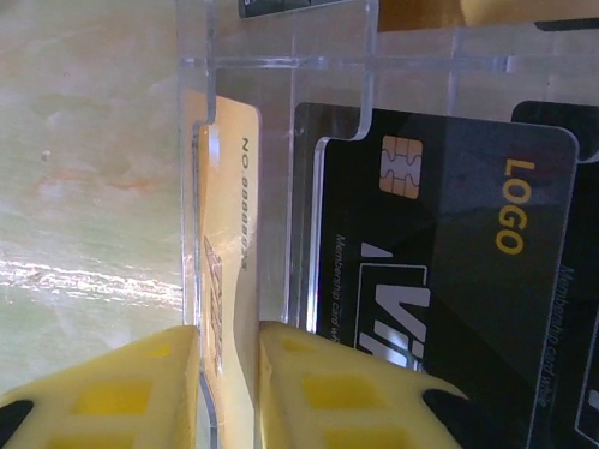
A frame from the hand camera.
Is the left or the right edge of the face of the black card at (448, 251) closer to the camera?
Right.

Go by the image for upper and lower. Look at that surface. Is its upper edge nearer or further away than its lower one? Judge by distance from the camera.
Nearer.

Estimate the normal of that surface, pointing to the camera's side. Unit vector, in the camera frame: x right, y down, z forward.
x=-0.67, y=0.21, z=-0.71

